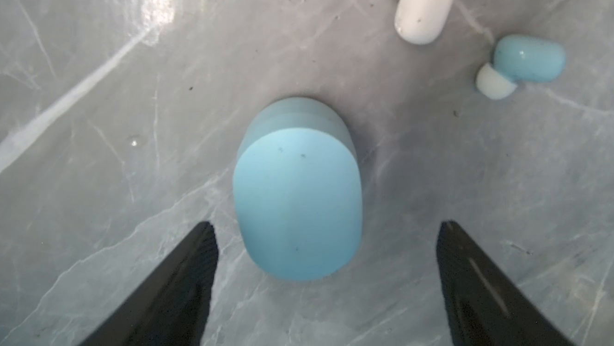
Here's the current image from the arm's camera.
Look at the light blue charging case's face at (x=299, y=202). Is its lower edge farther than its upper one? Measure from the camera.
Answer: yes
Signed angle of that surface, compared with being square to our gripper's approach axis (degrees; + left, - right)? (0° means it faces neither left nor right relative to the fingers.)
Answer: -4
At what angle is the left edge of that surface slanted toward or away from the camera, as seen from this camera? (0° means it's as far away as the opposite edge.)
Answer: 1° toward
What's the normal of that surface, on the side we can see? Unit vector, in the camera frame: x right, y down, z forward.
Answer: x=0.03, y=0.63, z=-0.78
